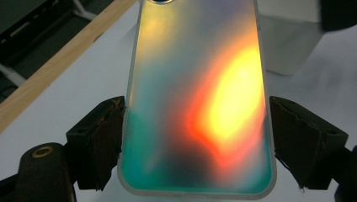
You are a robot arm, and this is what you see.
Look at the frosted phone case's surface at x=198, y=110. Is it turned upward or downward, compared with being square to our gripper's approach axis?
Up.
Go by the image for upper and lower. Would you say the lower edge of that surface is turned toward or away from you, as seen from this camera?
Toward.
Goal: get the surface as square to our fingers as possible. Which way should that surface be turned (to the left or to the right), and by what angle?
Turn it 6° right.
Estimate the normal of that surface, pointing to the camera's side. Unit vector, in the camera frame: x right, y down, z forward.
[-0.08, -0.27, -0.96]
